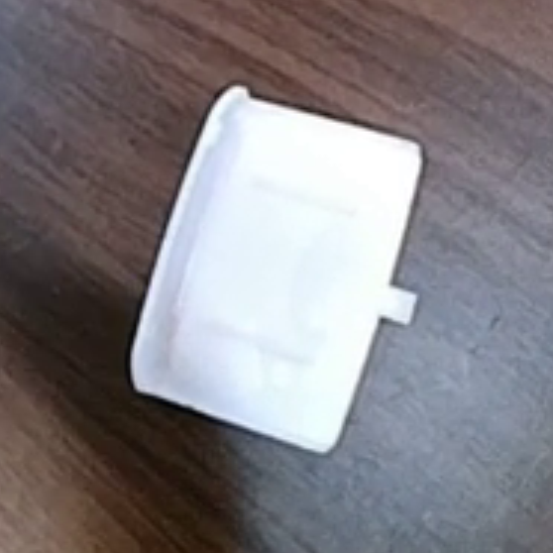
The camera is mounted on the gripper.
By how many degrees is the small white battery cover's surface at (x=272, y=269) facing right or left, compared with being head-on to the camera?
2 degrees right.
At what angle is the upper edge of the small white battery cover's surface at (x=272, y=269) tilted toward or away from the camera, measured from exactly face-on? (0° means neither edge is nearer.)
5 degrees away from the camera.
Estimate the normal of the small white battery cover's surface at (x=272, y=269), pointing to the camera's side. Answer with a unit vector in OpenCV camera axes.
[0.04, -0.09, -1.00]
